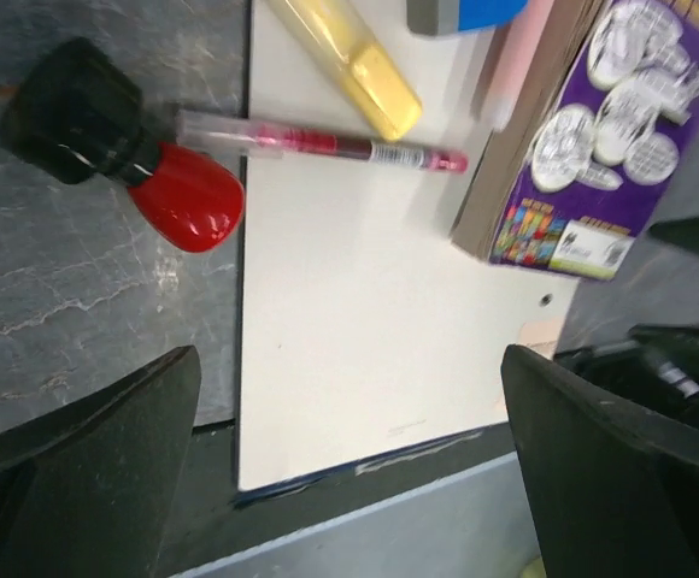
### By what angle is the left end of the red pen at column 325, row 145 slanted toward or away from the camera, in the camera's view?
Toward the camera by 29°

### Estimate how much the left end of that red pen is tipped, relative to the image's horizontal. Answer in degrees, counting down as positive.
-7

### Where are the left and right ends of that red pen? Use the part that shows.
column 177, row 126 and column 467, row 163

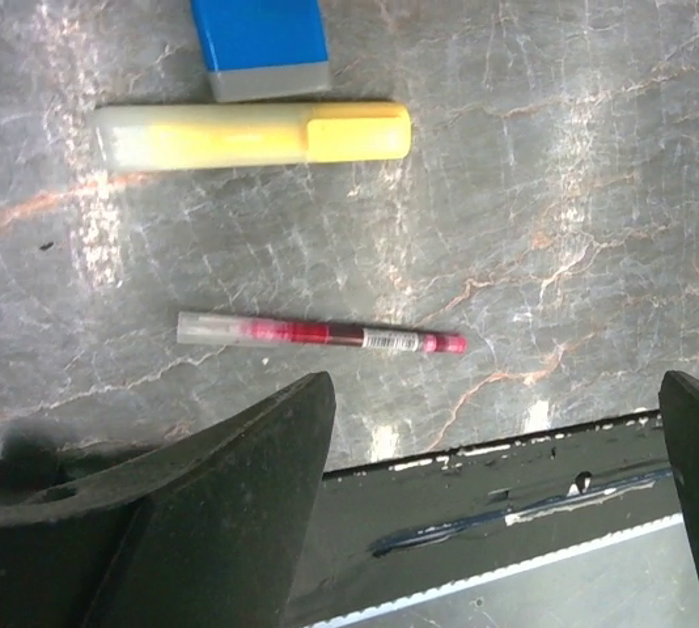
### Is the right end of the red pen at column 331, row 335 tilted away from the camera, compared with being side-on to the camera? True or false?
True

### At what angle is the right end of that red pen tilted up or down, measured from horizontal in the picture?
Down by 3°

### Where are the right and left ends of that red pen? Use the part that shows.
column 466, row 343 and column 177, row 326

